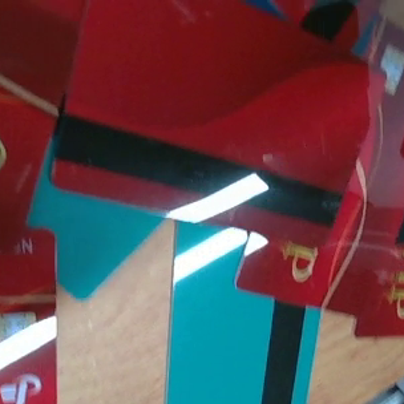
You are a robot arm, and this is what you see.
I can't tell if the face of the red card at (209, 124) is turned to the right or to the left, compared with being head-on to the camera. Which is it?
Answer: Right.
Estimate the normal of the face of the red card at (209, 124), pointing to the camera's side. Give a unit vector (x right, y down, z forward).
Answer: [0.41, 0.17, -0.90]
